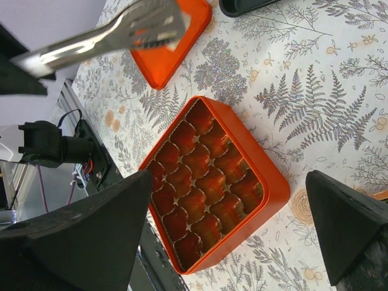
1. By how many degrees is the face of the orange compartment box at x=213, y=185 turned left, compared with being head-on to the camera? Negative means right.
40
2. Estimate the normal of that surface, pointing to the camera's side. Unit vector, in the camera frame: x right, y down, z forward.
(-0.69, -0.12, -0.71)
